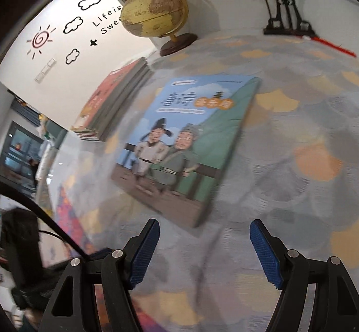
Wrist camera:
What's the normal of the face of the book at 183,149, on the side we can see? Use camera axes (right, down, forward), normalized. [-0.48, -0.40, -0.78]
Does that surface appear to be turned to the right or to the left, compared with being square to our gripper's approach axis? to the left
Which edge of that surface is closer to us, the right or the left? the right edge
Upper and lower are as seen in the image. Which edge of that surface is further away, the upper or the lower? the upper edge
